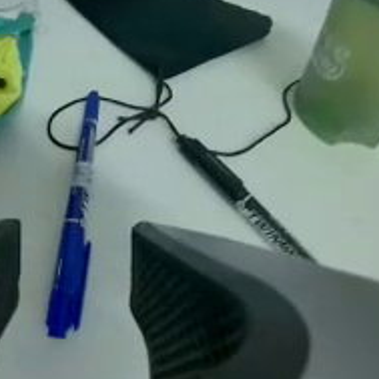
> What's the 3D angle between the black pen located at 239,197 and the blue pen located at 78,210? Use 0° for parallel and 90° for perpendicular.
36°.
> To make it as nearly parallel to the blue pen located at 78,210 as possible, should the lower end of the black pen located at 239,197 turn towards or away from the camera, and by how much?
Turn it 21° towards the camera.
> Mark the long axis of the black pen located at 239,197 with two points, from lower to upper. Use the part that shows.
305,265 and 177,134
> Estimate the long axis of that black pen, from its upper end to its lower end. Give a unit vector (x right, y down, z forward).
x=0.66, y=0.73, z=-0.20
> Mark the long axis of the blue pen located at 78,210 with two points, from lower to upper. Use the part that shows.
62,339 and 92,92
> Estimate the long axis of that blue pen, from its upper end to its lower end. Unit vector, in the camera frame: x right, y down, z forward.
x=0.11, y=0.87, z=-0.47
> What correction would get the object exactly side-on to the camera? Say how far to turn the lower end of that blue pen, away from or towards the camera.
Turn it 29° away from the camera.
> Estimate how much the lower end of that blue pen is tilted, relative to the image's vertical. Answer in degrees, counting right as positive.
-7
